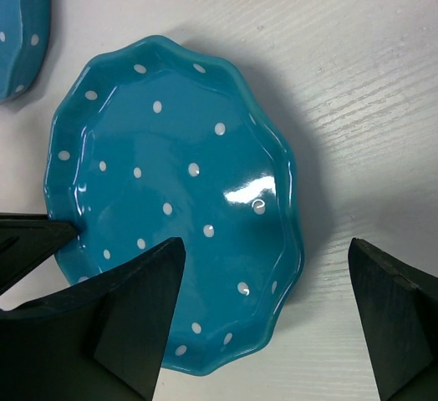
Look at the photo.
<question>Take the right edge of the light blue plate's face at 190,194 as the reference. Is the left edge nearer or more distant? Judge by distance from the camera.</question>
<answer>More distant.</answer>
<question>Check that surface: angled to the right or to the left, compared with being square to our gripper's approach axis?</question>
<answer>Left.</answer>
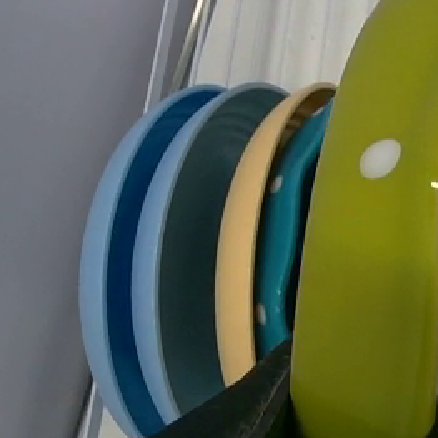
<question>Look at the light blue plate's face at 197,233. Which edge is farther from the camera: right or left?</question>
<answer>Right.</answer>
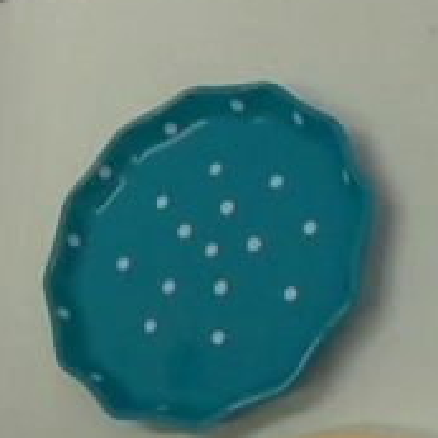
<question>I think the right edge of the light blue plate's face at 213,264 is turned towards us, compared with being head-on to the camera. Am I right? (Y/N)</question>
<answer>Y</answer>
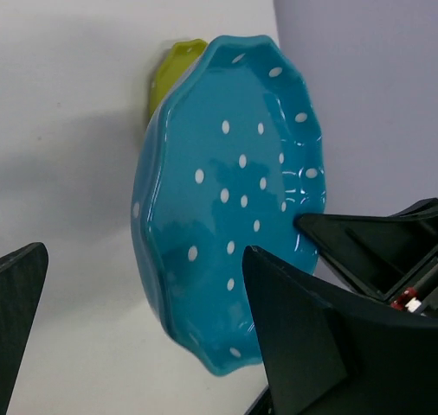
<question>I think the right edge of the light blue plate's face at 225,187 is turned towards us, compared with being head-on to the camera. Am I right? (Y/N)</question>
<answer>N</answer>
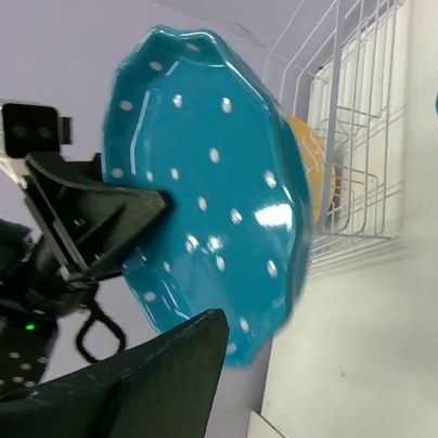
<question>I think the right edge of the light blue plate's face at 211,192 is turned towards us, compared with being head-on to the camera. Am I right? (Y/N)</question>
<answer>Y</answer>
